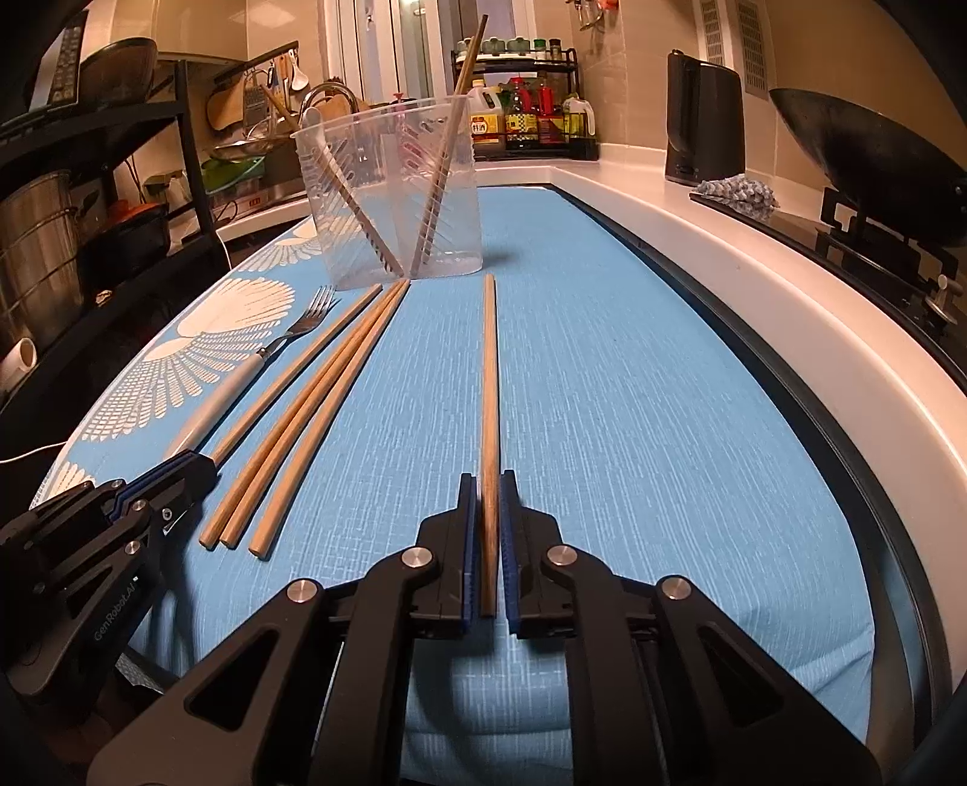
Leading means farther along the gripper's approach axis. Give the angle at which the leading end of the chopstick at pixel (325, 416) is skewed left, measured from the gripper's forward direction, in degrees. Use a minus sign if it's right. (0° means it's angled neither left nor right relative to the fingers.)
-6
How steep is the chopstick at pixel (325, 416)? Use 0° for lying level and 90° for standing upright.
1 degree
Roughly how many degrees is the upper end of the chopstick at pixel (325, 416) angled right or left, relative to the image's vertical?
29 degrees right
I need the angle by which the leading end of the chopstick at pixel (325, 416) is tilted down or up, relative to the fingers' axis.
24 degrees up
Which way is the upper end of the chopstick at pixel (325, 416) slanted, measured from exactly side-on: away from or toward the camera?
Away from the camera
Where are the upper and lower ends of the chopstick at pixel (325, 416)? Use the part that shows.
(409, 282) and (256, 556)
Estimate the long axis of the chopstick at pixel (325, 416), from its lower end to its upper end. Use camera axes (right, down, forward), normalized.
x=0.09, y=-0.62, z=0.78
